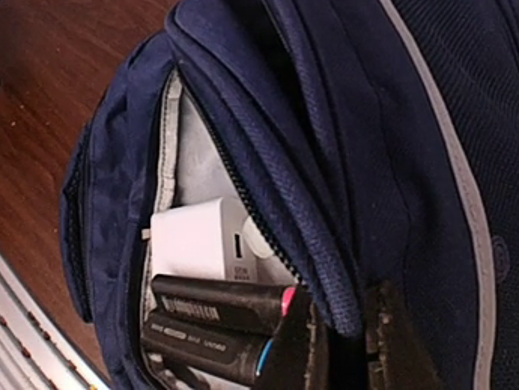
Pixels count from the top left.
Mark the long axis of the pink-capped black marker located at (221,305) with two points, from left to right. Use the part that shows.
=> (150,291) and (292,315)
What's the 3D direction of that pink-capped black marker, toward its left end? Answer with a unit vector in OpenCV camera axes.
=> [-0.83, 0.00, 0.55]
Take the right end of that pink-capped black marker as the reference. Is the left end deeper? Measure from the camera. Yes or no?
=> yes
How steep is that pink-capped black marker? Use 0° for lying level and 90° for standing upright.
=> 15 degrees
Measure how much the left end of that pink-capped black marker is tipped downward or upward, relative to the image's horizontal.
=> 10 degrees upward
